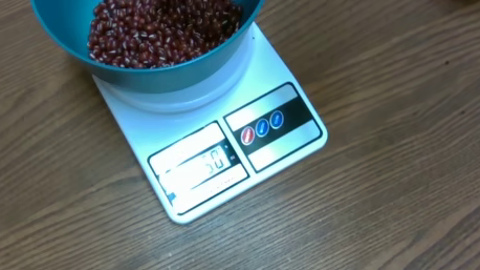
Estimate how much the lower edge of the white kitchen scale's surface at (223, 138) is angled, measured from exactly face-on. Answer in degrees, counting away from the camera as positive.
-17
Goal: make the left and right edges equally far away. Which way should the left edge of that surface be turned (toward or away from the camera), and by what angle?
Turn it 6 degrees away from the camera
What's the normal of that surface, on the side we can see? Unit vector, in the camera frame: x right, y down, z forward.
[0.15, -0.30, -0.94]
